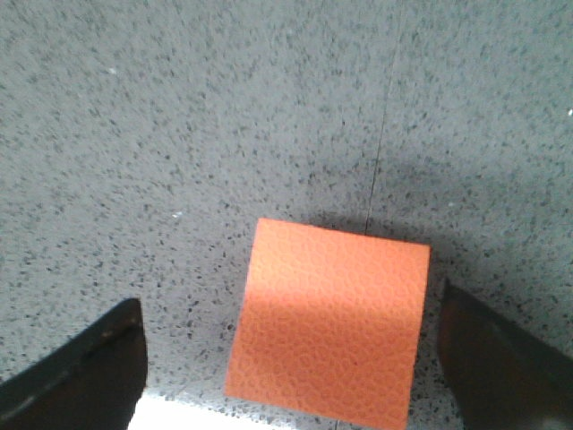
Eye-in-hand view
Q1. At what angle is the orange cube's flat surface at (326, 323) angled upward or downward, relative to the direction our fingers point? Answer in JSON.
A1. {"direction": "up", "degrees": 38}

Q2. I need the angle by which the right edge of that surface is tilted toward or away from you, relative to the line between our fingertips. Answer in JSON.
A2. {"direction": "toward", "degrees": 4}

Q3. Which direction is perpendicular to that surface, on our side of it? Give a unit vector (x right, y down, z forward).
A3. [-0.08, -0.27, -0.96]

